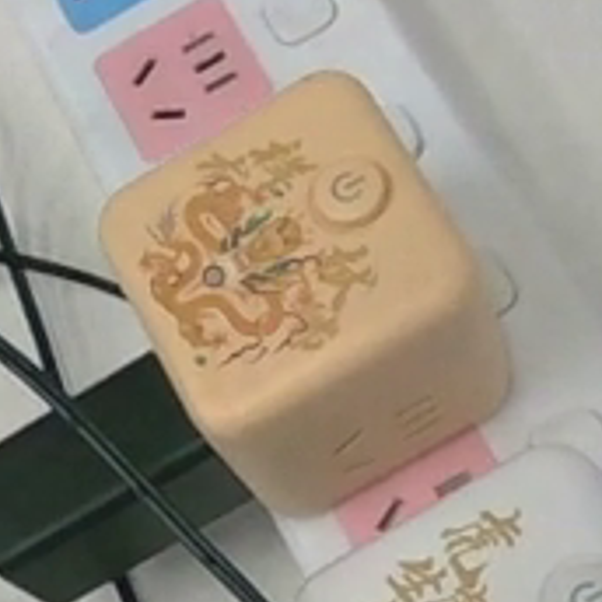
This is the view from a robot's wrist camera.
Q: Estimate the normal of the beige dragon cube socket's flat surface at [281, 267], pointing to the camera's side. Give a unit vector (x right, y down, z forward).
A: [-0.20, -0.38, -0.90]
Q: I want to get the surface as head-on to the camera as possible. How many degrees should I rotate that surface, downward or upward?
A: Turn it 24° down
